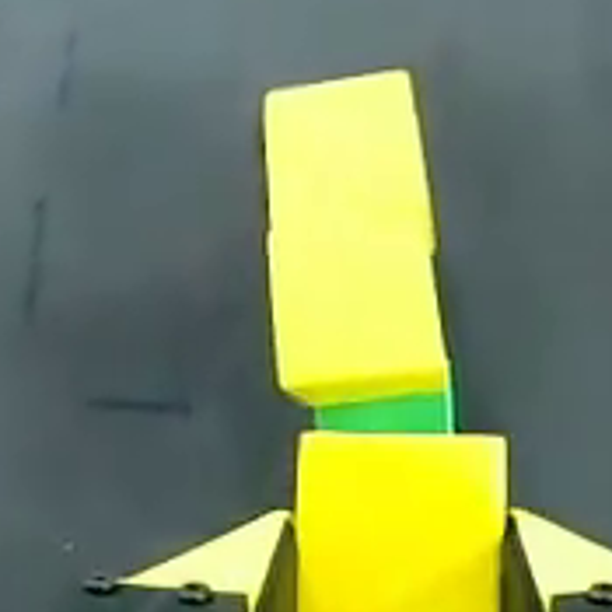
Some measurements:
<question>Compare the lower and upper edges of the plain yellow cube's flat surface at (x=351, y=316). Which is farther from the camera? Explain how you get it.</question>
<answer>Normal (right, down, forward): [-0.19, -0.25, -0.95]
Result: the upper edge</answer>
